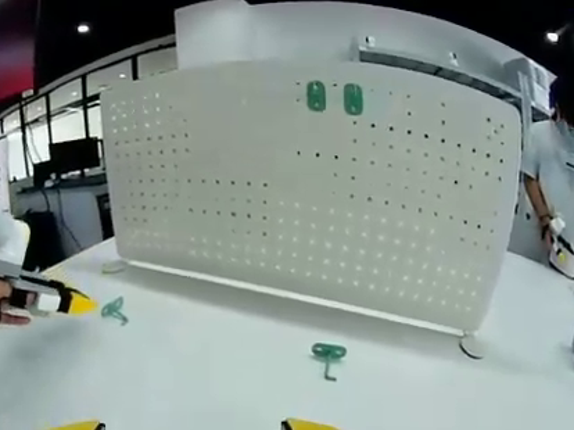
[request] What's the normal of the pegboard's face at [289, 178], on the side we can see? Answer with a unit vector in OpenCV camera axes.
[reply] (-0.22, 0.23, -0.95)
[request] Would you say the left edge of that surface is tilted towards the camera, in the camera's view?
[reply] no
